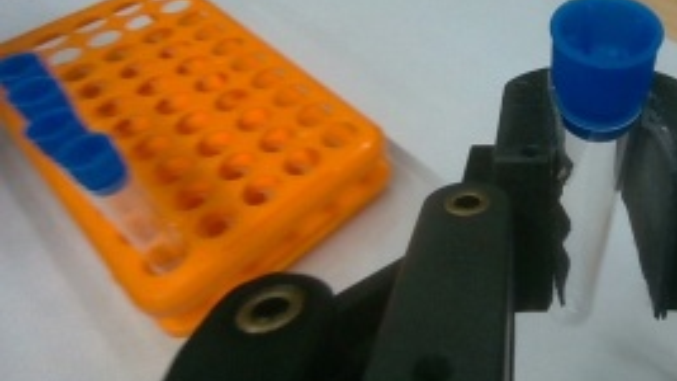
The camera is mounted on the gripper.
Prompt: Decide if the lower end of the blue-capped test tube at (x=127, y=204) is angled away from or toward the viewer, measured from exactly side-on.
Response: Away.

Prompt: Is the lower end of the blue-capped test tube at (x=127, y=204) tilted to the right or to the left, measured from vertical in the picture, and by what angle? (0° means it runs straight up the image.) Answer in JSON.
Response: {"direction": "right", "degrees": 38}

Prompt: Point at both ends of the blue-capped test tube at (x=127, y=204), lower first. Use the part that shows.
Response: (x=175, y=266) and (x=75, y=139)

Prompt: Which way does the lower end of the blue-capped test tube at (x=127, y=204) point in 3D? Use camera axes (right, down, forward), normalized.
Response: x=0.16, y=0.55, z=0.82

